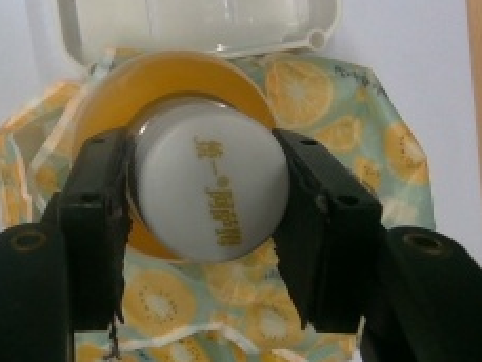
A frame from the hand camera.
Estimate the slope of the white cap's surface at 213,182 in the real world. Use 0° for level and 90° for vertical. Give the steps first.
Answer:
Normal (right, down, forward): [0.25, 0.11, -0.96]
Up: [0.37, 0.16, -0.92]
Result: 8°
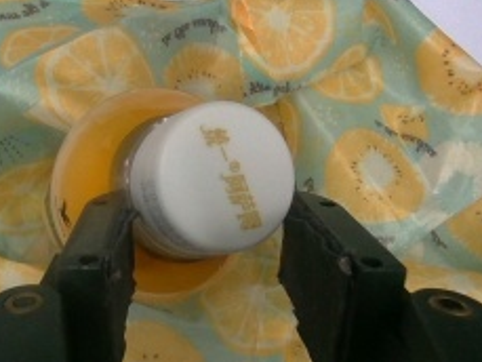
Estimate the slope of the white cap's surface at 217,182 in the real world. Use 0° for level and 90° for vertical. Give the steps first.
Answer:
Normal (right, down, forward): [0.35, -0.06, -0.93]
Up: [0.40, -0.07, -0.91]
Result: 3°
